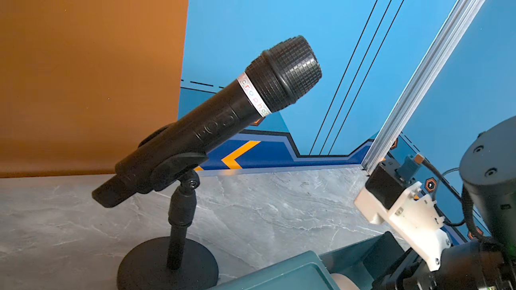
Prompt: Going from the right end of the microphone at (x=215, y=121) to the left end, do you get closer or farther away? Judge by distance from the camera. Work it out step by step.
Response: Ends: left (x=98, y=202); right (x=314, y=53)
Axis, right to left (right, down, forward): [-0.80, 0.56, 0.19]
Result: farther away

